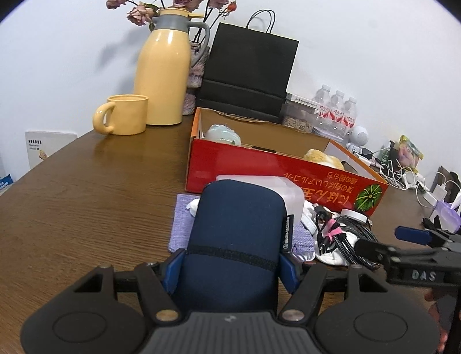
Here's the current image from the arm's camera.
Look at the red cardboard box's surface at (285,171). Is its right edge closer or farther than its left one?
Farther
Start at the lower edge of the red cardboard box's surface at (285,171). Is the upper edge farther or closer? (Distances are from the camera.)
Closer
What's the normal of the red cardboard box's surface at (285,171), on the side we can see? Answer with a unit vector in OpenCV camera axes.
(0.09, 0.50, -0.86)
